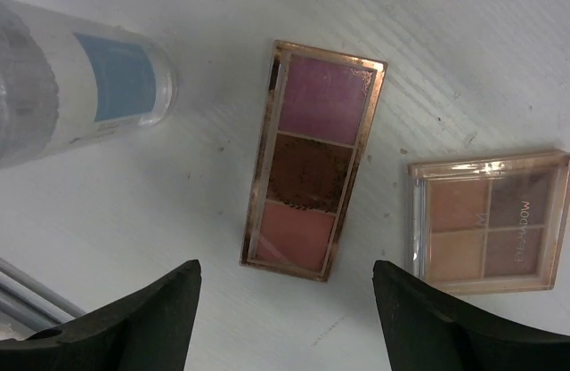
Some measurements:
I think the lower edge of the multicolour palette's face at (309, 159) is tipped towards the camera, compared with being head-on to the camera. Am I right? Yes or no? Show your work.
Normal (right, down, forward): (-0.06, 0.27, -0.96)
Result: no
